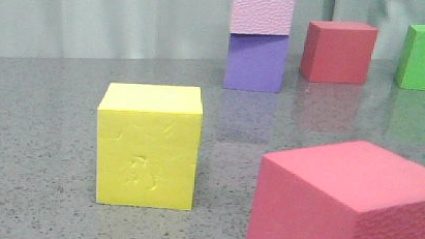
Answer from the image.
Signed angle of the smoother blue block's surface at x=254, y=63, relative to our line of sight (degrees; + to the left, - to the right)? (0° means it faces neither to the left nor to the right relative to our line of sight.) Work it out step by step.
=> Normal (right, down, forward): (-0.12, 0.32, -0.94)
Result: 3
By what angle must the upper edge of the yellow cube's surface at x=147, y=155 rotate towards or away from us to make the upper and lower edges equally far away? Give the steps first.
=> Normal (right, down, forward): (0.05, 0.29, -0.96)
Result: turn it away from us by 21°
